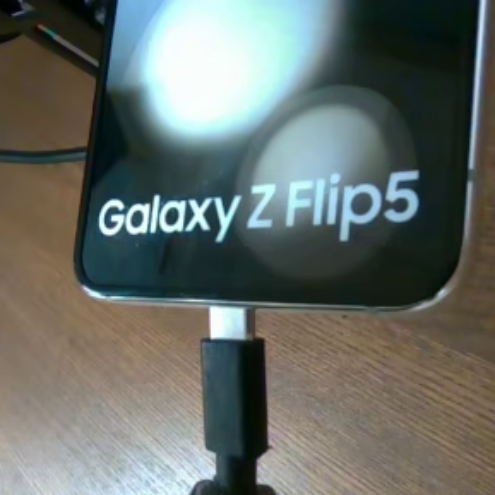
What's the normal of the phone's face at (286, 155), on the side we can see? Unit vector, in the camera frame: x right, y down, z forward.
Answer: (-0.50, -0.21, -0.84)
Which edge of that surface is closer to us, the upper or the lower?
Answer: The lower edge.
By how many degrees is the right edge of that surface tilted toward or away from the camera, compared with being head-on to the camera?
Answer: 28 deg toward the camera.
